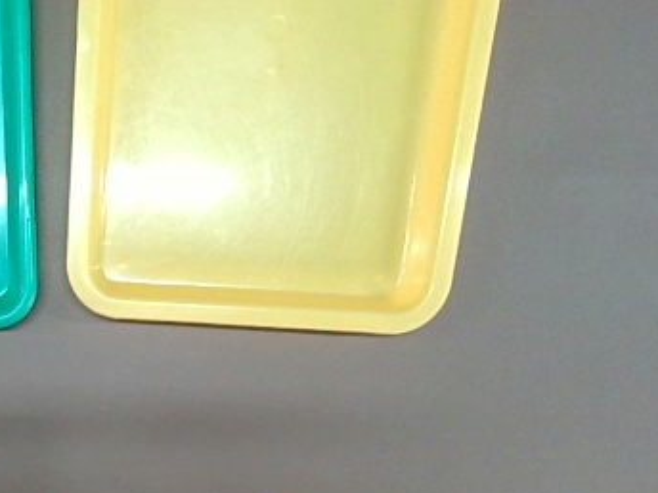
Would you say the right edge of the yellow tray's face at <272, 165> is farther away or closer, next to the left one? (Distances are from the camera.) Farther away.
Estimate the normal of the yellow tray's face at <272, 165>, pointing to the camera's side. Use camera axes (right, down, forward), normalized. (0.29, -0.03, -0.96)
